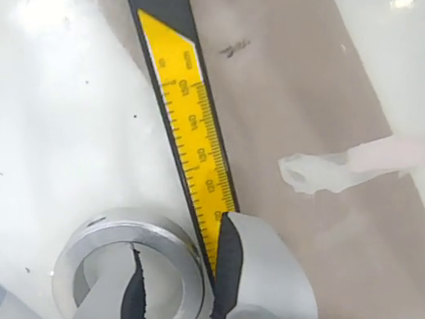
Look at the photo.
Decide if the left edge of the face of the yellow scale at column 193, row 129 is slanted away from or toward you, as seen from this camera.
toward
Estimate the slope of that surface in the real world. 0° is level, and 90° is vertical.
7°
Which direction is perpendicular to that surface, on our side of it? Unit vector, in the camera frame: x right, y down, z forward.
x=0.22, y=0.12, z=-0.97
